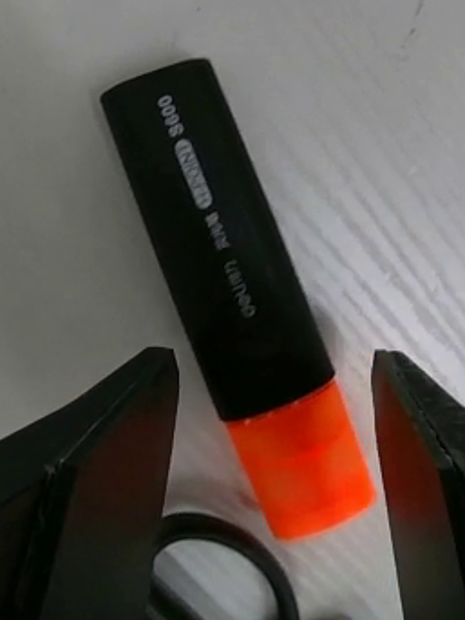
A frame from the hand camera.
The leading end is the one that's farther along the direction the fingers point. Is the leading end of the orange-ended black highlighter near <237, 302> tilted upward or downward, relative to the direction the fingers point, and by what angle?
upward by 50°
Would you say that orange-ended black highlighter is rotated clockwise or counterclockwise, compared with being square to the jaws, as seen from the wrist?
counterclockwise
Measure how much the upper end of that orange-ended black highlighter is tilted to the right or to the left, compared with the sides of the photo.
to the left by 21°
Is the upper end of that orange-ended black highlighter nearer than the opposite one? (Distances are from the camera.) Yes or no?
yes
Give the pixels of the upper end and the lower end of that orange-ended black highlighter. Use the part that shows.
<149, 73> and <325, 529>
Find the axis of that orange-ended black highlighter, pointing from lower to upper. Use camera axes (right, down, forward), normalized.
(-0.36, -0.92, -0.17)
